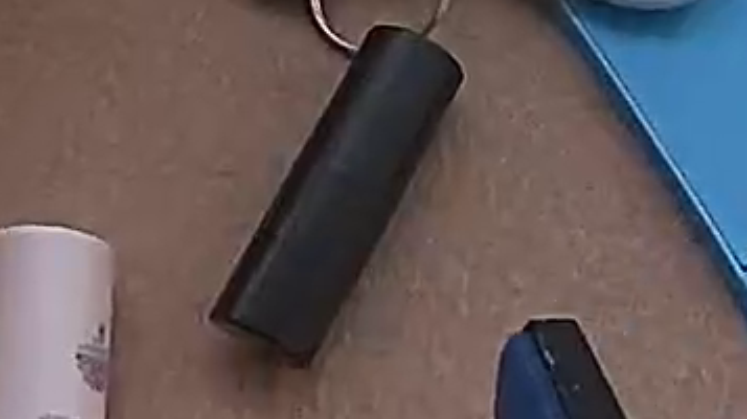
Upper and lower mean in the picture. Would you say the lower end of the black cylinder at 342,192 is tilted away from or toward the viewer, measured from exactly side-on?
Toward the viewer.
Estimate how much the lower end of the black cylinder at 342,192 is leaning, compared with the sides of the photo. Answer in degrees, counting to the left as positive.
29
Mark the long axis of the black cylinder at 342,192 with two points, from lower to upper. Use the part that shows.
257,345 and 426,36
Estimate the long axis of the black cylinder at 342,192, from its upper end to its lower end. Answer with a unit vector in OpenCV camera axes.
[-0.45, 0.85, -0.26]
